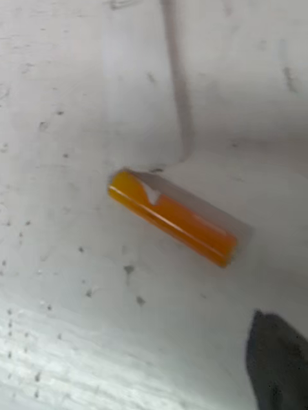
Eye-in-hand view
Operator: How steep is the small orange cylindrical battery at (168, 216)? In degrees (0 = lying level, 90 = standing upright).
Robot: 1°
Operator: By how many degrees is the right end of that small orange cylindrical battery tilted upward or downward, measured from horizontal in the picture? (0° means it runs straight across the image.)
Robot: down by 31°
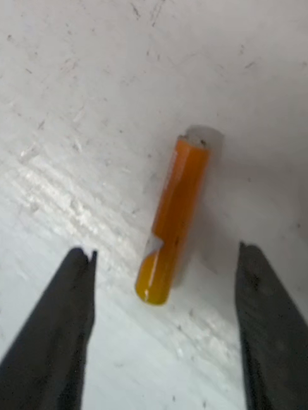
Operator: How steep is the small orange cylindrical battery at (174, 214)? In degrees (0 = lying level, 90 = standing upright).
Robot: 1°
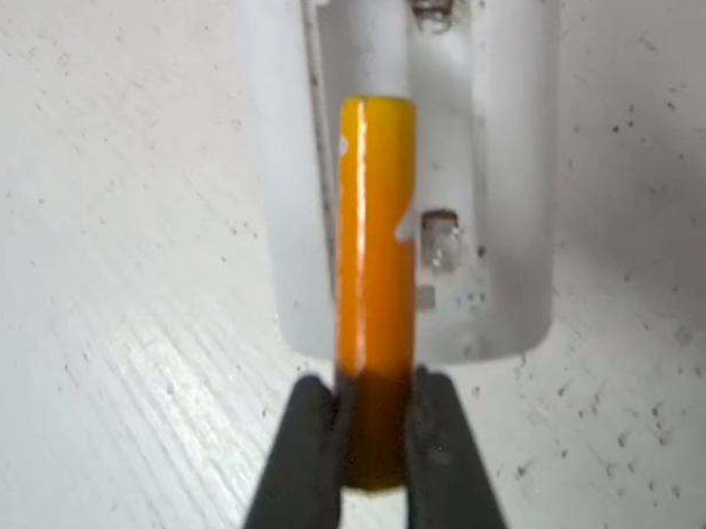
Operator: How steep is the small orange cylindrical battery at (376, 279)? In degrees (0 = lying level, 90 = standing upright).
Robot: 12°
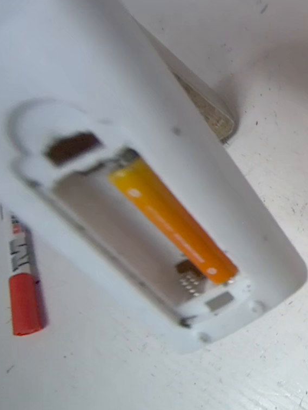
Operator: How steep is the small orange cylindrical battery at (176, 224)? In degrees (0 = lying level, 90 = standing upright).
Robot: 57°
